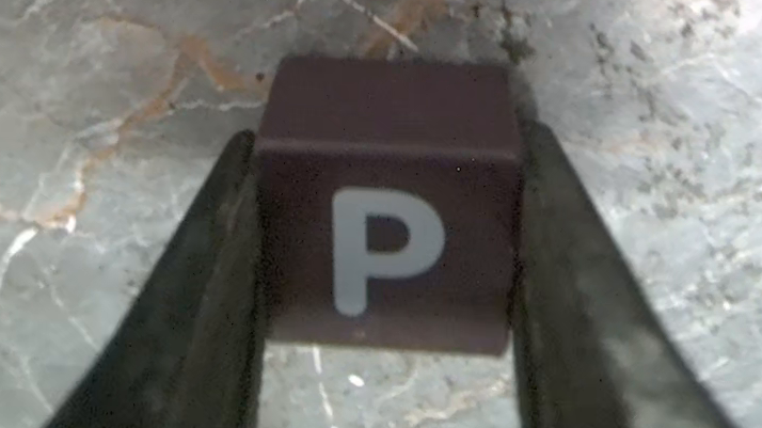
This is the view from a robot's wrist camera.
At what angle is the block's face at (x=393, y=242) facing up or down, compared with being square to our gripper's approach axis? Up by 11 deg.
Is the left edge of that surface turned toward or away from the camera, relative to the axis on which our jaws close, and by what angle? Away by 3 deg.
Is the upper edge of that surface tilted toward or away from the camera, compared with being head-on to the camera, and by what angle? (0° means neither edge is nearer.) Toward by 47 deg.
